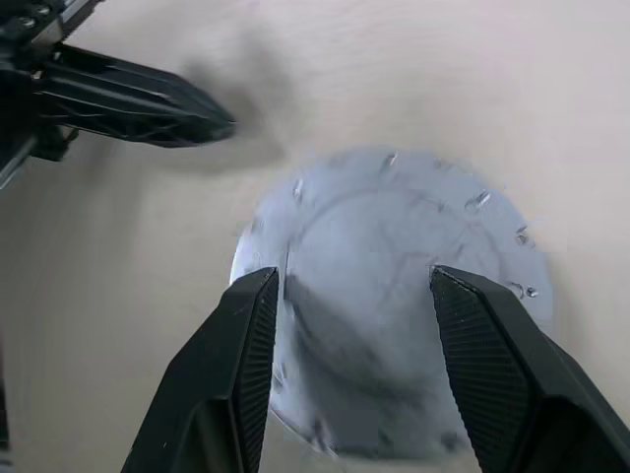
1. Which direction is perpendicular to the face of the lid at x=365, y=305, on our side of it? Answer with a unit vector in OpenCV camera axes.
x=-0.11, y=-0.42, z=-0.90
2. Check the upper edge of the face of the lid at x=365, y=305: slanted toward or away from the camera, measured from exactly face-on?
Away.
